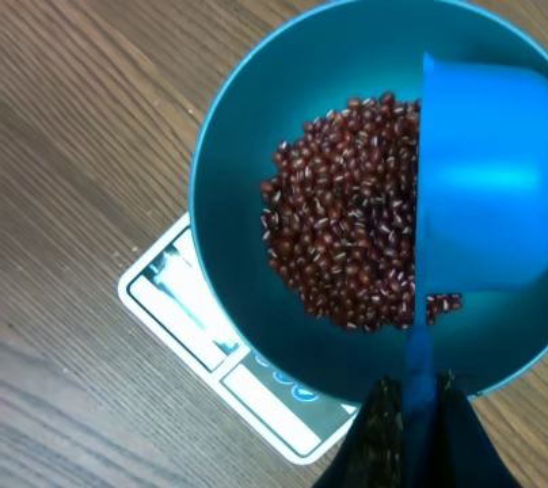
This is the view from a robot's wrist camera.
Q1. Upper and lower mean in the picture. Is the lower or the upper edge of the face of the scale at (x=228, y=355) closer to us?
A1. The upper edge.

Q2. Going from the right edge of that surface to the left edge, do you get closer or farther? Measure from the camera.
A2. Farther.

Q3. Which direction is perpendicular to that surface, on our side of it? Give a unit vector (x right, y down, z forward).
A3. [-0.30, 0.09, -0.95]

